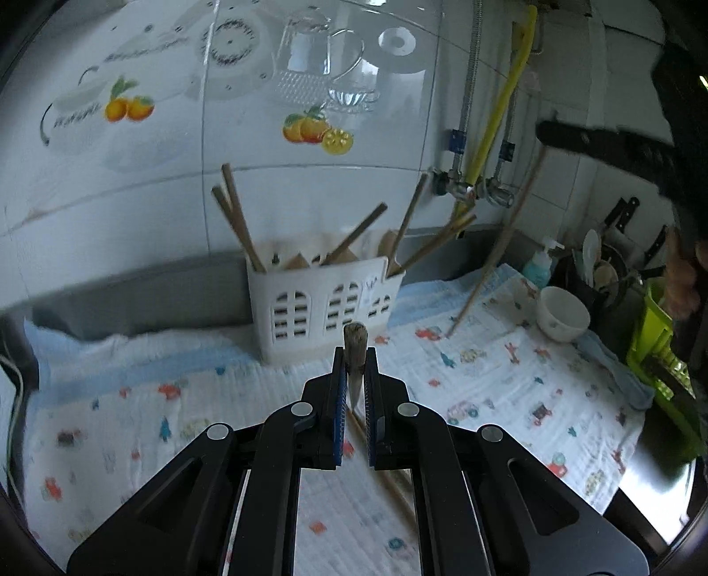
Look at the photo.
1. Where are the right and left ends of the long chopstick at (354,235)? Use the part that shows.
(386,204) and (322,267)
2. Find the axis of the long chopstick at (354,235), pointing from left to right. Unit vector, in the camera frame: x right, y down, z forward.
[0.65, -0.56, -0.51]
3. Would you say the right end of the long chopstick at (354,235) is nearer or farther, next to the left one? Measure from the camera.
nearer
